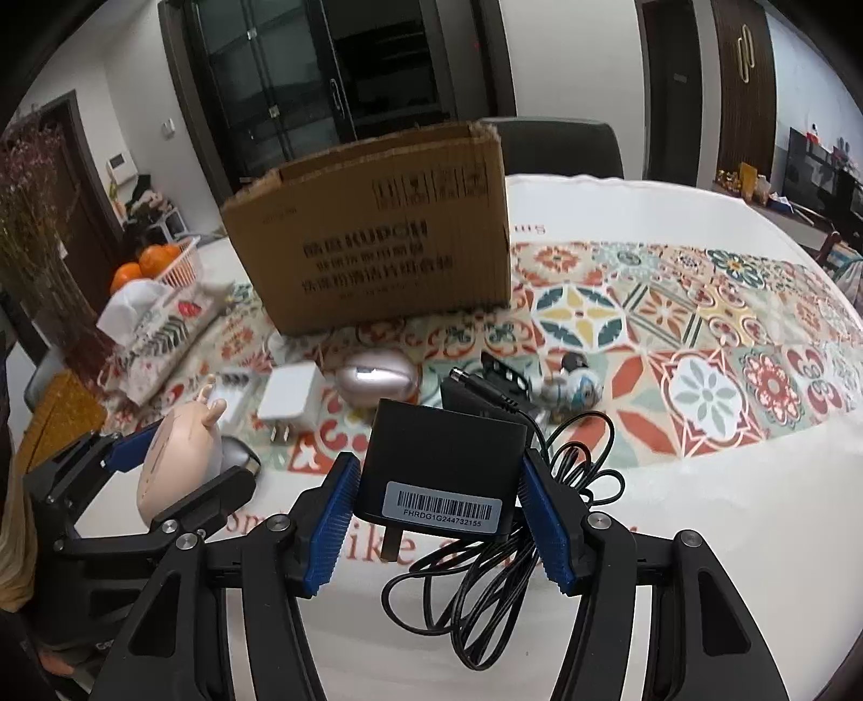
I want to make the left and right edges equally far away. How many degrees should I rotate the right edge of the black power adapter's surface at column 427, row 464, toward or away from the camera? turn it away from the camera by 2 degrees
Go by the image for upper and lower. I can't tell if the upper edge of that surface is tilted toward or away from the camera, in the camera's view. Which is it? away
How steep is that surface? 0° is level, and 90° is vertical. 16 degrees
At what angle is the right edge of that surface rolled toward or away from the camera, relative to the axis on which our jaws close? toward by 1 degree
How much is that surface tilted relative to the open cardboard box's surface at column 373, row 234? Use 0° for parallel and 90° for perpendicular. 79 degrees
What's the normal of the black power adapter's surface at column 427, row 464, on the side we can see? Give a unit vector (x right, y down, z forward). x=-0.02, y=-0.52, z=-0.85
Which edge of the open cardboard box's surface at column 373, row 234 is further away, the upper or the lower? lower
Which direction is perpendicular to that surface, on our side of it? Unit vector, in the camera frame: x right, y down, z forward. x=0.02, y=0.73, z=-0.68
